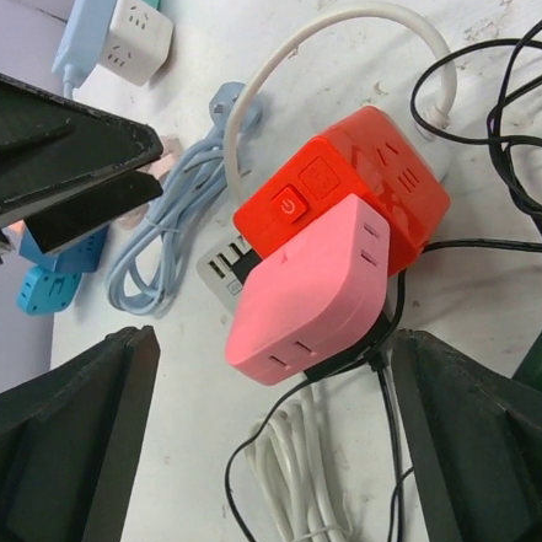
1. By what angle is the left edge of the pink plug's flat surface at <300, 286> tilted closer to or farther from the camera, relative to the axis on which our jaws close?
Farther from the camera by 47 degrees
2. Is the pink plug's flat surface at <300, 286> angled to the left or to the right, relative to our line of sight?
To the left
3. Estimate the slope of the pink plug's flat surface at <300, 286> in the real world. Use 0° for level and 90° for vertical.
25 degrees
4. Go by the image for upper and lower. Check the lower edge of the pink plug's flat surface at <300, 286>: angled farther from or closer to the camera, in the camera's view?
Closer to the camera
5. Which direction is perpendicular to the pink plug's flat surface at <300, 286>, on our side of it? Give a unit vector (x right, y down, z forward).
x=-0.74, y=-0.53, z=-0.42
